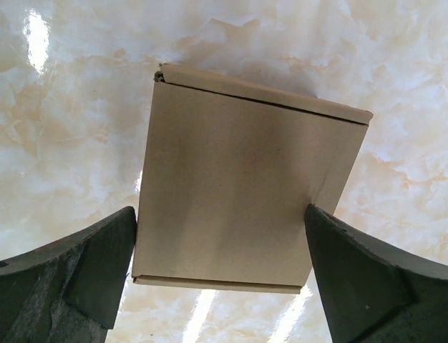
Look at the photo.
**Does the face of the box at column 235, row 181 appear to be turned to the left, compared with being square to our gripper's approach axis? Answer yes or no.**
no

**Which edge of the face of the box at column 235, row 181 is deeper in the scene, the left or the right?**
the right edge

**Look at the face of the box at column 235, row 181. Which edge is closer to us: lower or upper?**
the upper edge

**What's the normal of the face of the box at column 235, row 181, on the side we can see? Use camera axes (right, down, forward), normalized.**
(0.13, 0.38, -0.92)

